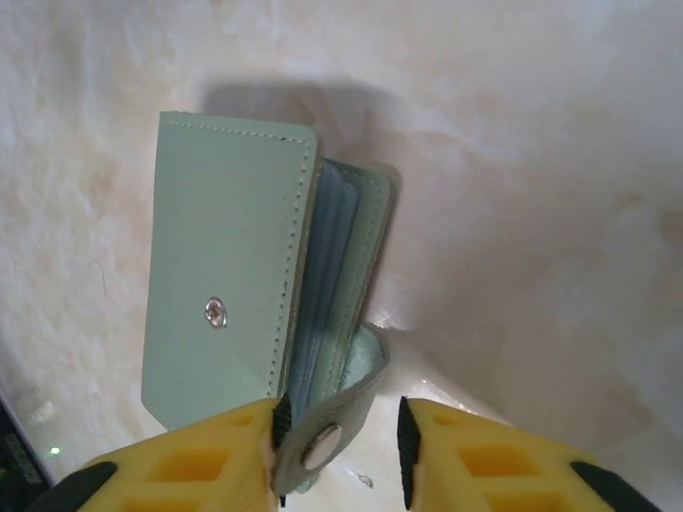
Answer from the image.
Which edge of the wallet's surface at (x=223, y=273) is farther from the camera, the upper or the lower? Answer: the lower edge
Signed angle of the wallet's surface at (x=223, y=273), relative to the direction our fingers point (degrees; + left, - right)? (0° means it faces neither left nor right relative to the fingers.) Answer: 39
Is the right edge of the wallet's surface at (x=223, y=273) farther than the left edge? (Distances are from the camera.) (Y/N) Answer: N
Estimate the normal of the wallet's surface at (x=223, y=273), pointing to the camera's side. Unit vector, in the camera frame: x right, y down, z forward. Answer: [-0.60, 0.08, -0.79]
